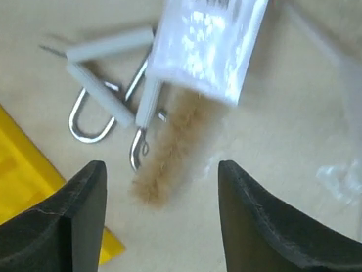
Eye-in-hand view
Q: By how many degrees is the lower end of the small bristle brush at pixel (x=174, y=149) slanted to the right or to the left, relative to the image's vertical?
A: 29 degrees left
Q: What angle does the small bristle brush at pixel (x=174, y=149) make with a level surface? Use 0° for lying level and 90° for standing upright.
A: 9 degrees
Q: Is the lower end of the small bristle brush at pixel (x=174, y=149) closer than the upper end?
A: No
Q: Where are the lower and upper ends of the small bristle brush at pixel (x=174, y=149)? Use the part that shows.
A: (x=144, y=202) and (x=203, y=95)
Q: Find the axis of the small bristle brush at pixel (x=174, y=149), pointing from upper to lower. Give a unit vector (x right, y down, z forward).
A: (-0.46, 0.85, 0.25)
